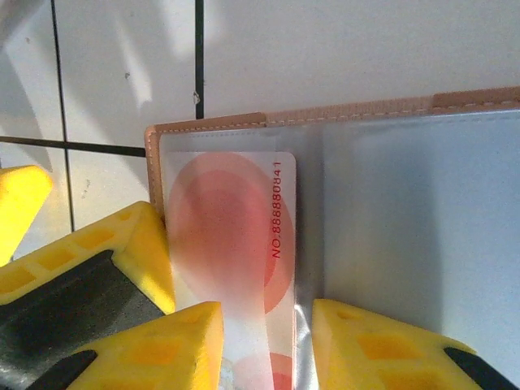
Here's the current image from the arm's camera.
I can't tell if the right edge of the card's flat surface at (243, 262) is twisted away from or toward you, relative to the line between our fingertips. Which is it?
Toward.
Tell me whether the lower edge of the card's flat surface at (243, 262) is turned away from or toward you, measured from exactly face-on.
Away.
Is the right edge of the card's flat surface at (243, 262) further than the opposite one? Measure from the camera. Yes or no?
No.
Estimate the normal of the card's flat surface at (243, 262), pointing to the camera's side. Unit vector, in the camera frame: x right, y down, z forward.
[-0.55, 0.14, -0.82]
